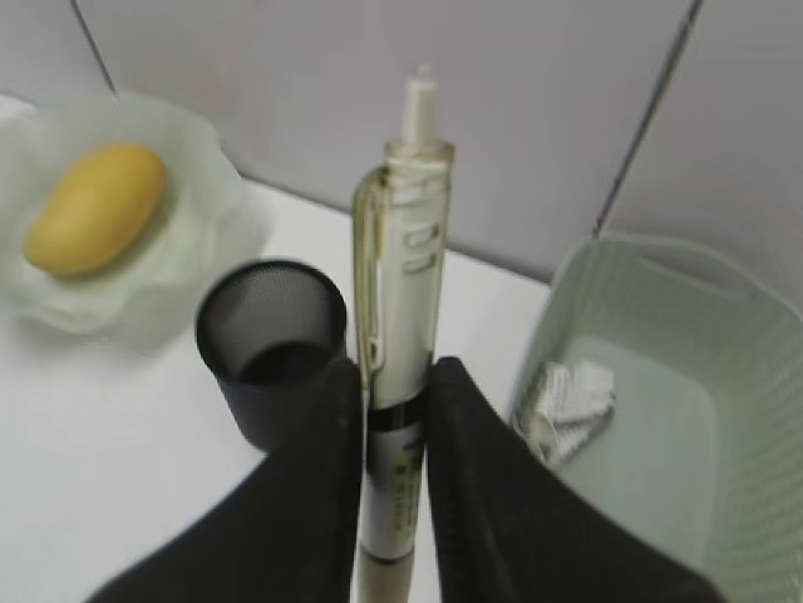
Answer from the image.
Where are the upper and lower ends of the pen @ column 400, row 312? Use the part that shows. column 411, row 66 and column 388, row 571
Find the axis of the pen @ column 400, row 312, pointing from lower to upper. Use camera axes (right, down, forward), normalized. [0.04, -0.91, -0.42]
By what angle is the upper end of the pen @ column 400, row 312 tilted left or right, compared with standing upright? 1 deg right
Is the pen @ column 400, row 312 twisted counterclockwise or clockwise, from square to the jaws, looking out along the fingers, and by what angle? 2 deg clockwise
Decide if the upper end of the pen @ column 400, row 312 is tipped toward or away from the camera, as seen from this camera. toward the camera
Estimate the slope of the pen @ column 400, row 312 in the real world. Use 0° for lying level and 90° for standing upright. 57 deg
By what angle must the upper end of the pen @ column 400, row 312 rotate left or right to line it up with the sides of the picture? turn it 3 deg left
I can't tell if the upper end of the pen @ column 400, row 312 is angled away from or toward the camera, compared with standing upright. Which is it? away from the camera
